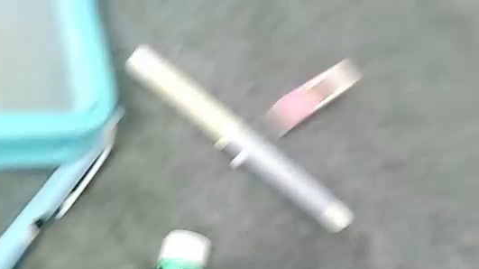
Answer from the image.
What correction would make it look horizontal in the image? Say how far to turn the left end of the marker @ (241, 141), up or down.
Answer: Turn it 39° down
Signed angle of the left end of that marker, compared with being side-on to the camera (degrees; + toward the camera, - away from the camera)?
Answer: -1
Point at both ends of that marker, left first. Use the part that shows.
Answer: (132, 54) and (347, 226)
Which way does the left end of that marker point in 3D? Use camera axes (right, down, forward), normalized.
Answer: x=-0.78, y=-0.62, z=0.03
